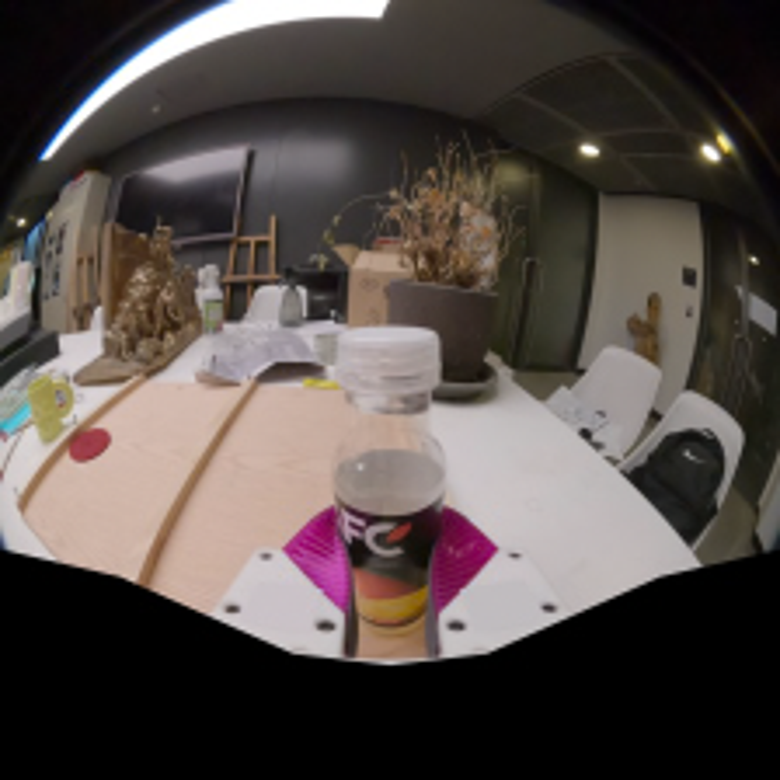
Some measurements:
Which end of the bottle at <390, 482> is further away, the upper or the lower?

Lower

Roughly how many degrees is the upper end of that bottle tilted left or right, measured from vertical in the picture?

Left by 1°

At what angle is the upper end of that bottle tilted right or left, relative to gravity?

Left by 8°

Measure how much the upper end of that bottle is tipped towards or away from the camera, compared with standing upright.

Away by 10°

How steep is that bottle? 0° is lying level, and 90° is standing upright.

77°

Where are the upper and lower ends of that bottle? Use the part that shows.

<388, 328> and <392, 632>

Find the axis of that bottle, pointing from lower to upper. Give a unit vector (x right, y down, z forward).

(-0.01, -0.98, -0.19)

